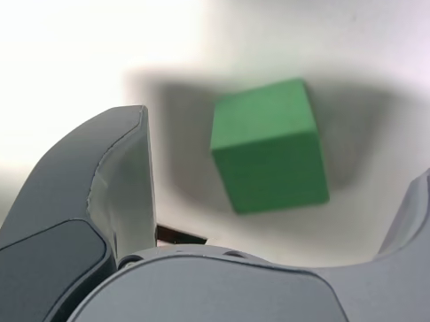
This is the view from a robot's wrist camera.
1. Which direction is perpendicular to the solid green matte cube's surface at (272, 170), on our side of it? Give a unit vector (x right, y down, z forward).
x=-0.04, y=0.63, z=-0.77
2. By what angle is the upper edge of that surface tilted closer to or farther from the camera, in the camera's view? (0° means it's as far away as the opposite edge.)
41° closer to the camera.
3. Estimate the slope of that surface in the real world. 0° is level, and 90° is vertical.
1°.
